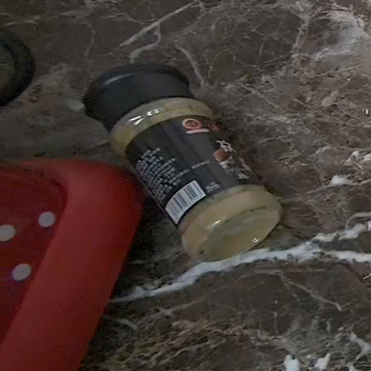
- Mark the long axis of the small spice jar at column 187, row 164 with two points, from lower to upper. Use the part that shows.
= column 246, row 250 and column 122, row 67
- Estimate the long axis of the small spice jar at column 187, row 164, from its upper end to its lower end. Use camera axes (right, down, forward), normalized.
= x=0.40, y=0.75, z=-0.53
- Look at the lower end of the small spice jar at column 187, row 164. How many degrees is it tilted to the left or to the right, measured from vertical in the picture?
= Right by 34°
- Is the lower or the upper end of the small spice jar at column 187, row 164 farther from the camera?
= Upper
